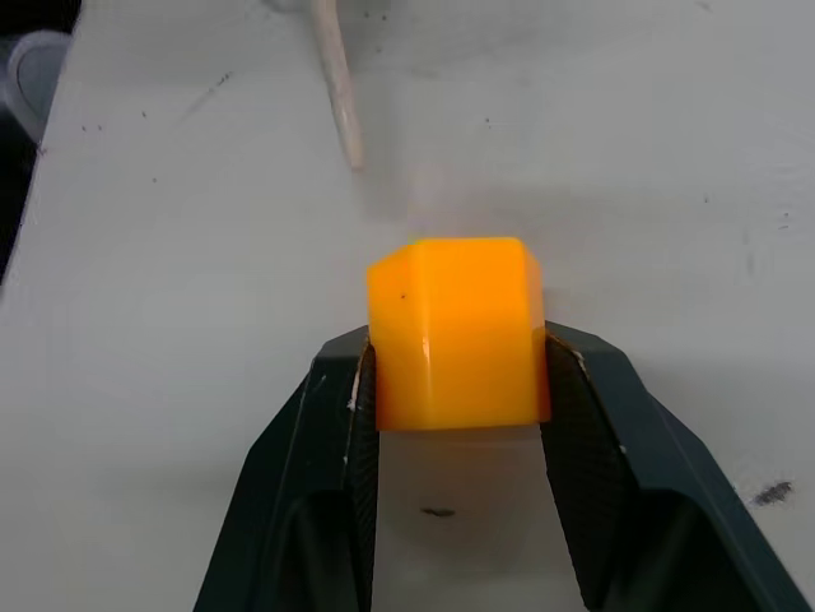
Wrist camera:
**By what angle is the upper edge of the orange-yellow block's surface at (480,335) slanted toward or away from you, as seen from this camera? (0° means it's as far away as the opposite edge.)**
Away by 8°.

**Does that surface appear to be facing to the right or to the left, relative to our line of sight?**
Right.

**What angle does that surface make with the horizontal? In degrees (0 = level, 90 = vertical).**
12°.

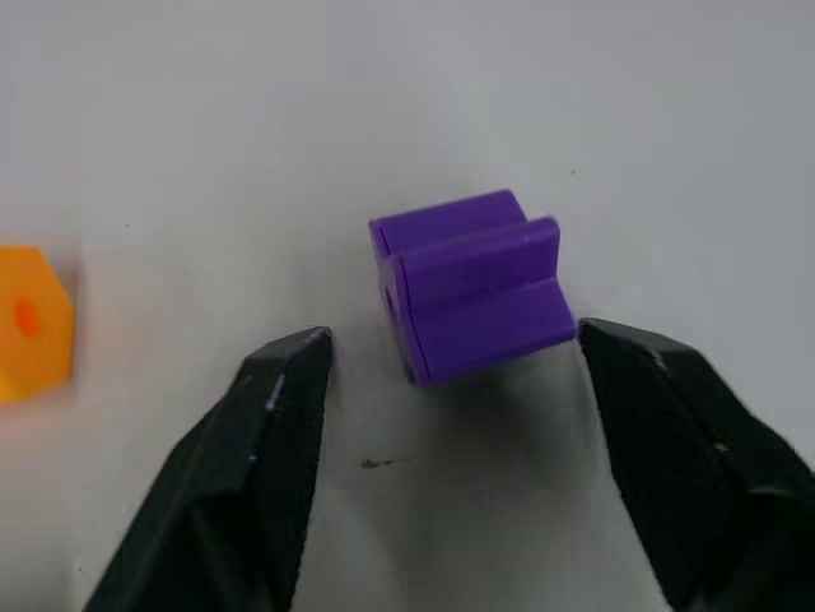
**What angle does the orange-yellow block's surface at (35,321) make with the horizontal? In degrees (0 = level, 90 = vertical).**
85°.

